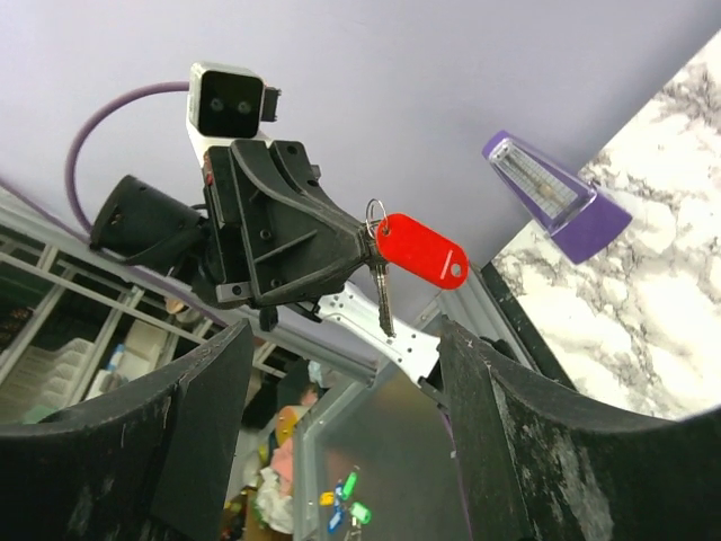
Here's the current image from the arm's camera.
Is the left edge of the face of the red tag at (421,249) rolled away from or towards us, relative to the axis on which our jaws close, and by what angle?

away from us by 1°

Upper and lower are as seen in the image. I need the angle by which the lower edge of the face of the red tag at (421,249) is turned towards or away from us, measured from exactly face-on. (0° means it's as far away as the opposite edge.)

towards us by 12°

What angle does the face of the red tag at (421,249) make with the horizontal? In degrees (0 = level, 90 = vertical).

60°

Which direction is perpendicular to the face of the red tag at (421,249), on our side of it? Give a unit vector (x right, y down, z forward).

x=-0.02, y=-0.17, z=-0.99

